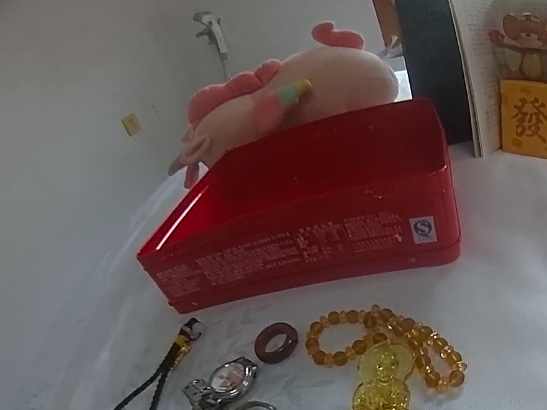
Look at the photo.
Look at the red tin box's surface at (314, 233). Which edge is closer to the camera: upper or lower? upper
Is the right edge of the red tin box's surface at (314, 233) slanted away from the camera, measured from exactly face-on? no
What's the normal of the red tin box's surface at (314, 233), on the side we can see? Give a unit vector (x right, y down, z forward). x=-0.26, y=0.46, z=-0.85
